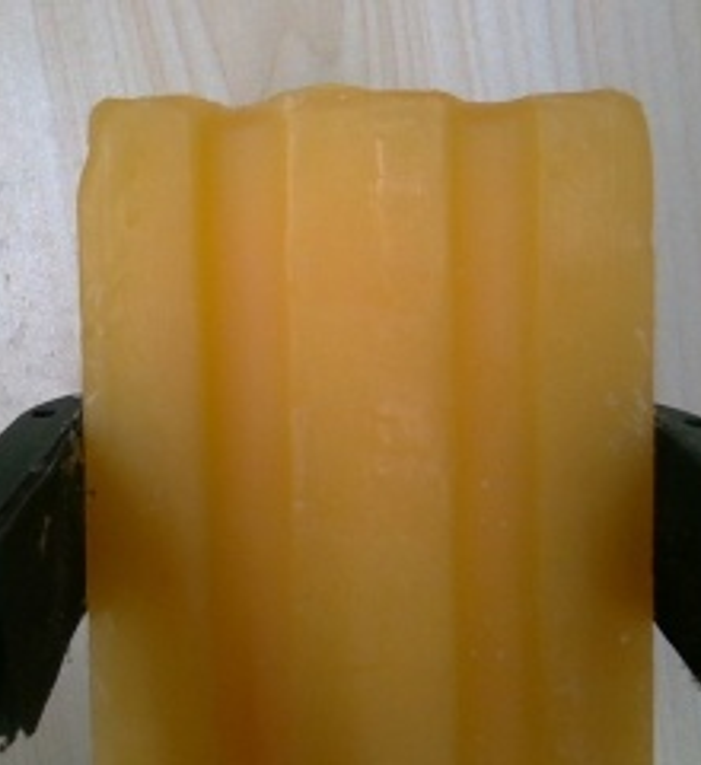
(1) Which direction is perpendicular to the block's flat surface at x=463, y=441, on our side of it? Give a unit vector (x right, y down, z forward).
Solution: x=0.16, y=0.04, z=-0.99
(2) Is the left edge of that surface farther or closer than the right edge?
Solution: closer
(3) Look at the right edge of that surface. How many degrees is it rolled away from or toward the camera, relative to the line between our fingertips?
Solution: away from the camera by 4 deg
